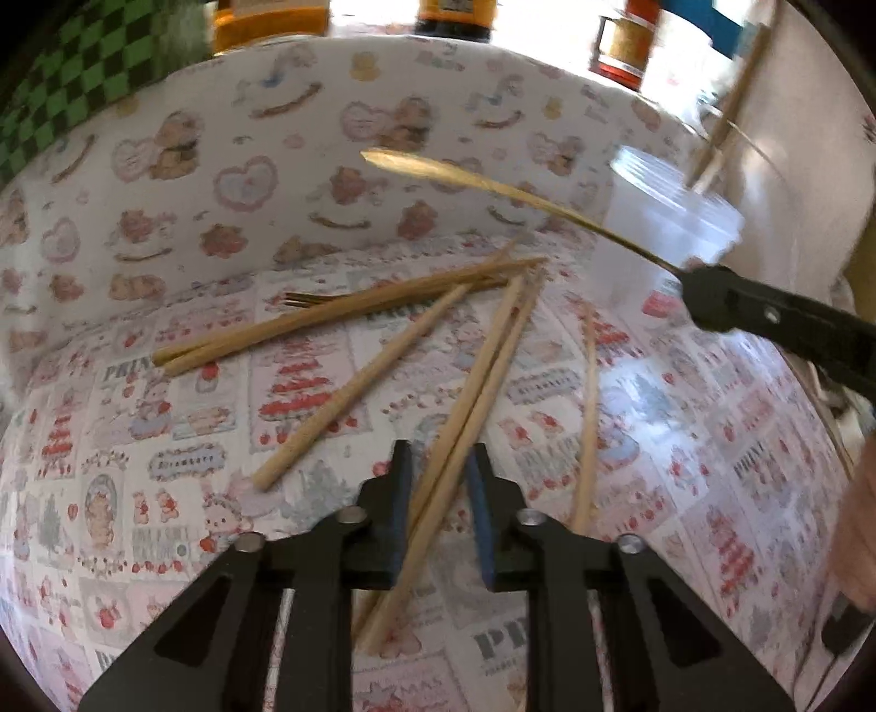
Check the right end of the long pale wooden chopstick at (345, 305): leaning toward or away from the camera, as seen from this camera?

Away.

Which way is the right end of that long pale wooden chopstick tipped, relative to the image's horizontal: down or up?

Up.

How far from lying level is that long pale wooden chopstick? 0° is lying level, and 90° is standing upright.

2°.

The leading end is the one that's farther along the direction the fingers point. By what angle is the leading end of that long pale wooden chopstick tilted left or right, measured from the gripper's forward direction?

67° right.

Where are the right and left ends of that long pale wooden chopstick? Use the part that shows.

(543, 258) and (156, 372)

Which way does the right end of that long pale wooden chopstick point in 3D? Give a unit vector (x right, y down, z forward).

(0.89, -0.30, 0.34)

